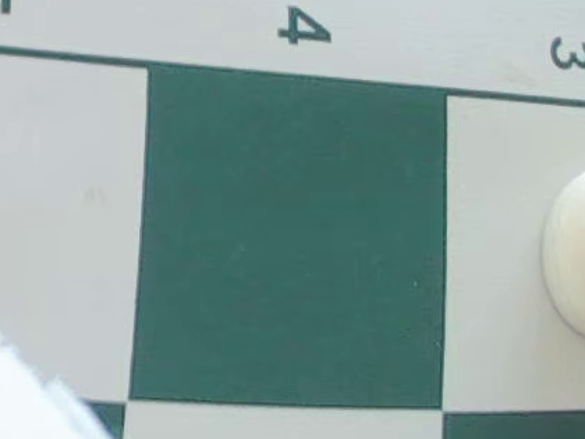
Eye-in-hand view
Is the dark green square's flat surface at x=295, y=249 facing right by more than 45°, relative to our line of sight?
No.
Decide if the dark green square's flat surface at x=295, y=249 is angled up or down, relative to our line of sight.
Up.
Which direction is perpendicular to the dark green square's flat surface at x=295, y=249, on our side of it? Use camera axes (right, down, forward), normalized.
(0.33, -0.28, -0.90)
